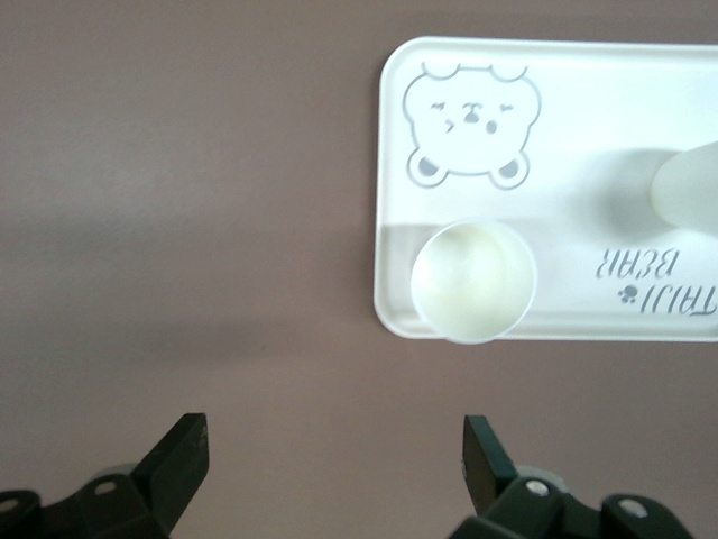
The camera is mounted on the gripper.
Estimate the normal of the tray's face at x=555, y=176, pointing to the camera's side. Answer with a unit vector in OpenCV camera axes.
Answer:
x=0.01, y=0.17, z=-0.98
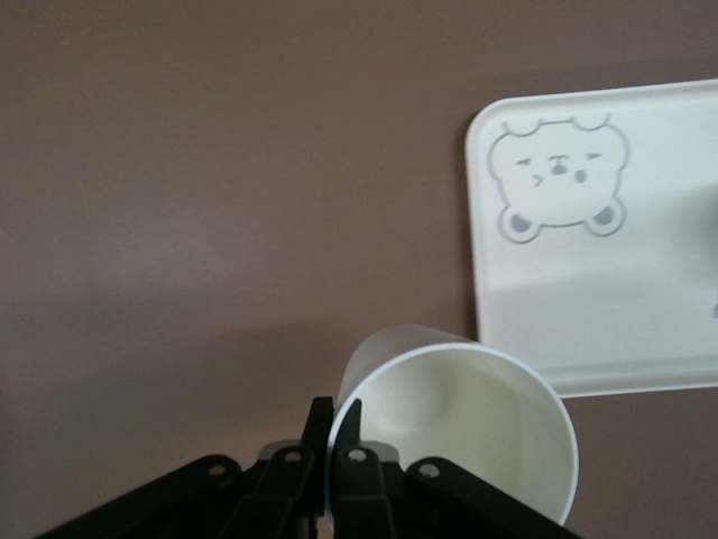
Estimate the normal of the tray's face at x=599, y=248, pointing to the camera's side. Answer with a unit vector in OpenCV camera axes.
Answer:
x=-0.03, y=0.05, z=-1.00
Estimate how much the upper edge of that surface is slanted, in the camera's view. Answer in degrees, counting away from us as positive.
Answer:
0
